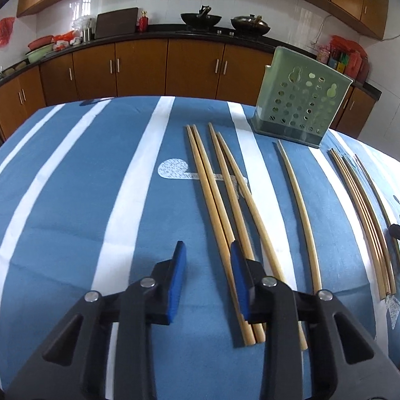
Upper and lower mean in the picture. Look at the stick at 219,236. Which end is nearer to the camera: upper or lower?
The lower end
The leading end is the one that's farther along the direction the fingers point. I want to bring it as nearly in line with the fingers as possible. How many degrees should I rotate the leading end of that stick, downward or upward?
Turn it downward by 38 degrees
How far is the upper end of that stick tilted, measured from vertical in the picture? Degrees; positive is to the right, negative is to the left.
-15
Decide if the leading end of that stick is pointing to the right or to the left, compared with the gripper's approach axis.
To the left
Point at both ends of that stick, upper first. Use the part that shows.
189,124 and 248,345
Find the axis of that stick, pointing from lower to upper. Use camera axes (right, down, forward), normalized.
x=-0.18, y=-0.78, z=0.60
